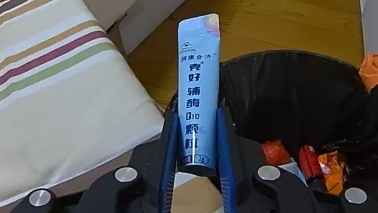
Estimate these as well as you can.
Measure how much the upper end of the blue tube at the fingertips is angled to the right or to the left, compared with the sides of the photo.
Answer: 0°
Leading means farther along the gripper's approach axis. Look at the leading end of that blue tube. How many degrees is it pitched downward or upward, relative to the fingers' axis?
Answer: 32° up
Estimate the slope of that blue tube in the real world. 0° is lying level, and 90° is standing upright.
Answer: 3°
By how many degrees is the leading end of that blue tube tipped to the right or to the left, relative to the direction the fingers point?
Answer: 1° right
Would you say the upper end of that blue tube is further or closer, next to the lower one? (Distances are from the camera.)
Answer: further
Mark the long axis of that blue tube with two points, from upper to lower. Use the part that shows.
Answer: column 199, row 13 and column 198, row 176
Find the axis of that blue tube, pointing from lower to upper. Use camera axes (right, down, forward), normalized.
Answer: x=0.03, y=-0.86, z=0.51
